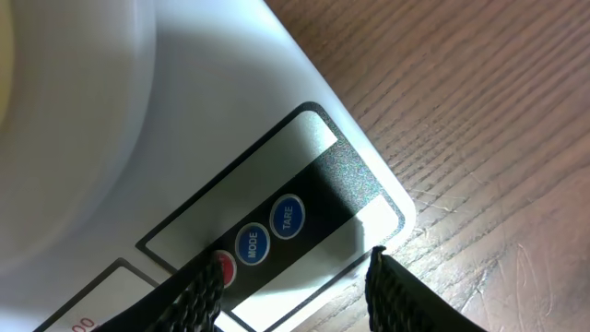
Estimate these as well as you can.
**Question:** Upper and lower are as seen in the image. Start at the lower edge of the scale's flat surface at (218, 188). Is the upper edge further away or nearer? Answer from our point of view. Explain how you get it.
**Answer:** Normal (right, down, forward): [0.16, 0.29, -0.94]
Result: nearer

